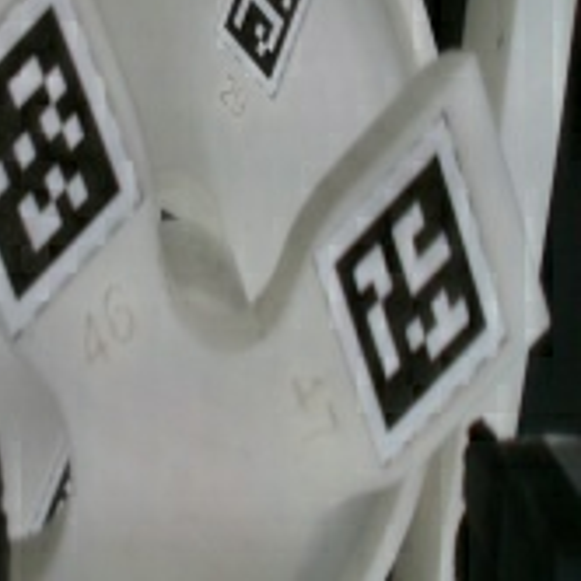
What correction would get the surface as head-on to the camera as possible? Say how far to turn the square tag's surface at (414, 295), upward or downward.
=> turn it upward by 17°
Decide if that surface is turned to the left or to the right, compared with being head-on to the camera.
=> to the right
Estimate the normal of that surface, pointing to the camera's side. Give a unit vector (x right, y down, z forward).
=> (0.23, 0.27, -0.94)
